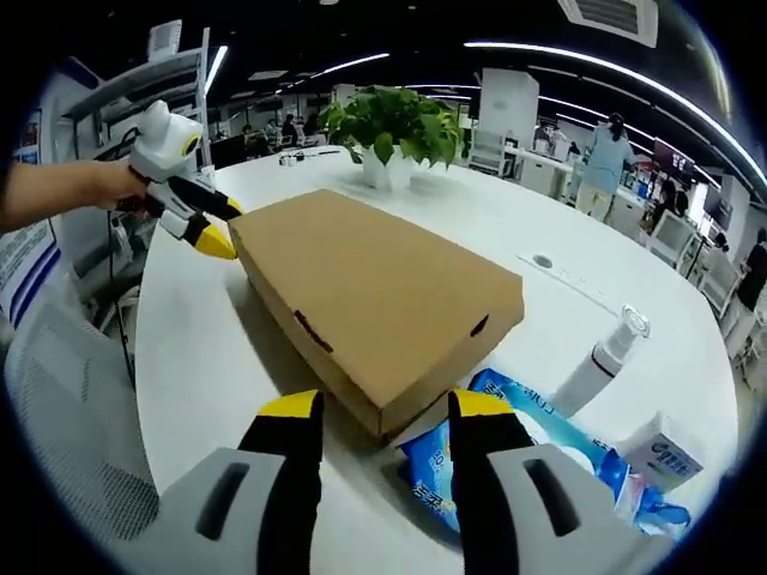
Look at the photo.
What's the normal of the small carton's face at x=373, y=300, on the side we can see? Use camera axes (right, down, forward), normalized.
[0.00, -0.78, -0.63]
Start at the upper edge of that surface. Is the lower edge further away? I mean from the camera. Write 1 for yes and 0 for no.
0
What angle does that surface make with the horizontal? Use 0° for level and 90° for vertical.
2°
